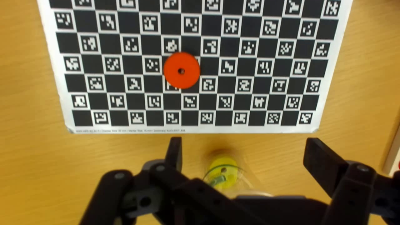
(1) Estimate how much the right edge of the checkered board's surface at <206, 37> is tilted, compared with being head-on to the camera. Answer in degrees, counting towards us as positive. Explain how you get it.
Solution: Normal (right, down, forward): x=0.07, y=0.39, z=-0.92
Result: -5
